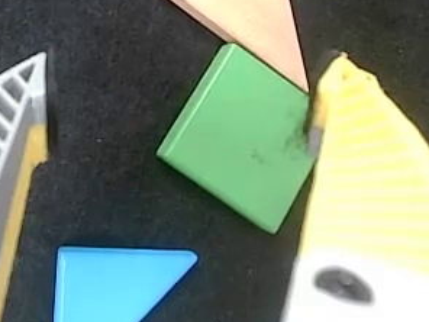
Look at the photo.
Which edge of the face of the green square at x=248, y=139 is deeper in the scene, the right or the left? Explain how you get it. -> Normal (right, down, forward): [0.32, 0.15, -0.94]
Result: the right edge
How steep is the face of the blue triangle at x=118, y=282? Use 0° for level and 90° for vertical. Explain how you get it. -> Normal (right, down, forward): [0.27, 0.06, -0.96]
Up: [0.32, 0.10, -0.94]
Result: 4°
